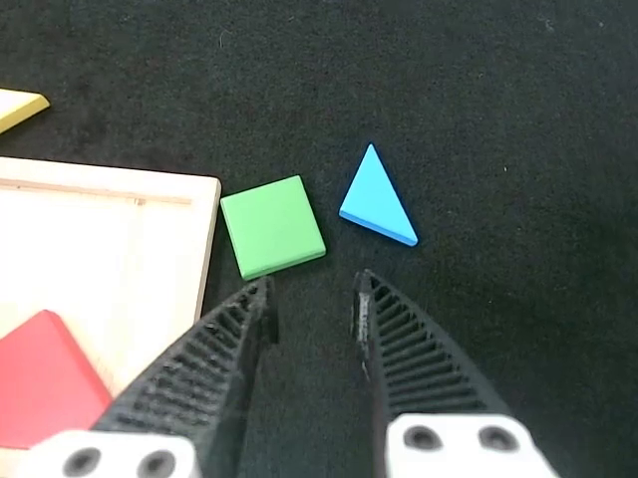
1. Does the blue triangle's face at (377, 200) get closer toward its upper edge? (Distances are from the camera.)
no
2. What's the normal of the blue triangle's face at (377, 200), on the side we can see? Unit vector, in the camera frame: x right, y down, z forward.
[0.01, -0.27, -0.96]
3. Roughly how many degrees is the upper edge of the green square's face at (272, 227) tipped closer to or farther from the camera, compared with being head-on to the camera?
farther by 19°
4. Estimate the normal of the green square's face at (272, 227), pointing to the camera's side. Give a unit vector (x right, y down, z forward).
[0.00, -0.30, -0.95]
